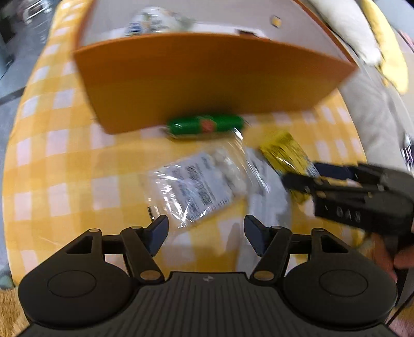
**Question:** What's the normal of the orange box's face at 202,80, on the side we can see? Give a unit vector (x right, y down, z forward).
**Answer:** (0.27, 0.93, -0.24)

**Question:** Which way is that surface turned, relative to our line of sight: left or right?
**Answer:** Right

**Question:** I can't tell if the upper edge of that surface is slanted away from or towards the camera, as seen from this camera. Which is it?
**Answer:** Towards the camera

